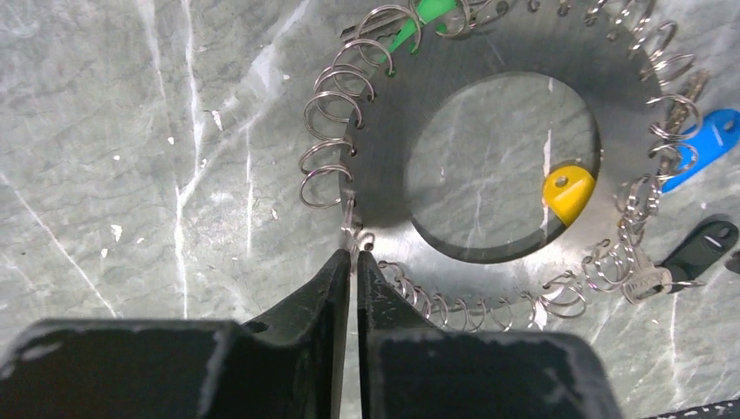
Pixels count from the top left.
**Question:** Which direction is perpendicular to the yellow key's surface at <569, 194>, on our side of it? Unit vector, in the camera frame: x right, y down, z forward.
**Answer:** x=-0.08, y=0.37, z=-0.93

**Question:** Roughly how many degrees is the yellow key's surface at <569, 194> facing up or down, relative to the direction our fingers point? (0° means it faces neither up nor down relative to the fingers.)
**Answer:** 29° up

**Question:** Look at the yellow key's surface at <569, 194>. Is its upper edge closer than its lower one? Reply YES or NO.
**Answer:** YES

